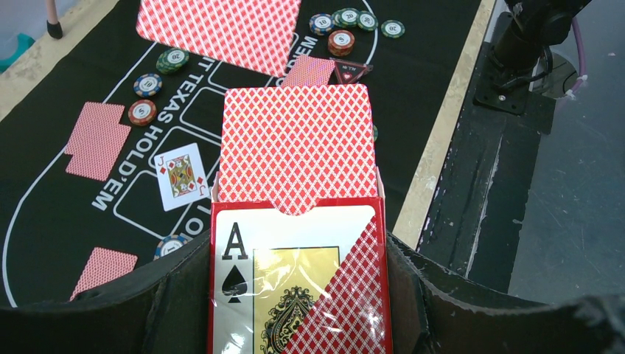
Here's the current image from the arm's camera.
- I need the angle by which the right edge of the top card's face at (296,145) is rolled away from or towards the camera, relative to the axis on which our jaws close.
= 2° towards the camera
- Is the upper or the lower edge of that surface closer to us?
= the lower edge
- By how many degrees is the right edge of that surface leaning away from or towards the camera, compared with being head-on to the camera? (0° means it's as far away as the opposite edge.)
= 5° towards the camera
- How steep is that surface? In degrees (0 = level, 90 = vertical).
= 1°
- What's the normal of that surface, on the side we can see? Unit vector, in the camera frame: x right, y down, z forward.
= (-0.03, -0.38, -0.92)
